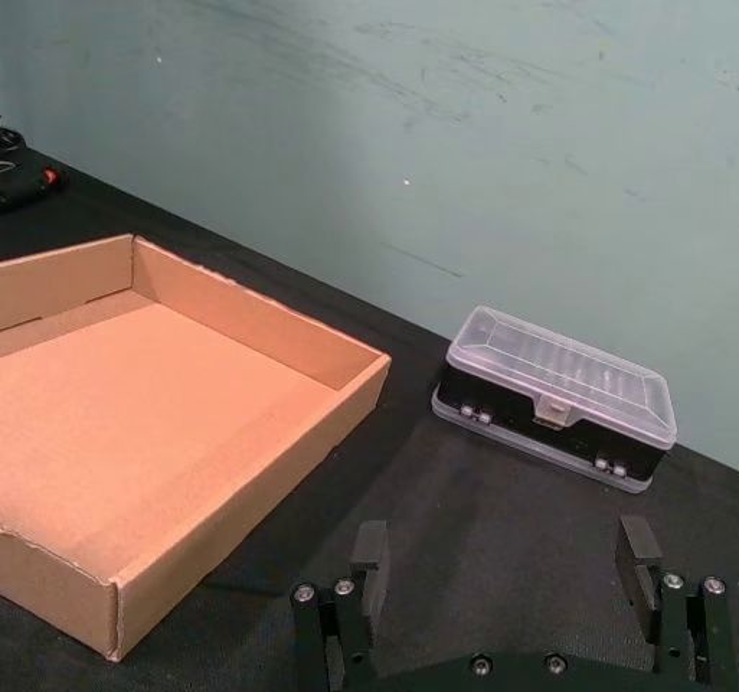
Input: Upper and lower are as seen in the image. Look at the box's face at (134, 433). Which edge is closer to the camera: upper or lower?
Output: Lower
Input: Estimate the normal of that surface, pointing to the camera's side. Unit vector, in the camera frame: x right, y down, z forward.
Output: x=0.24, y=-0.84, z=-0.49
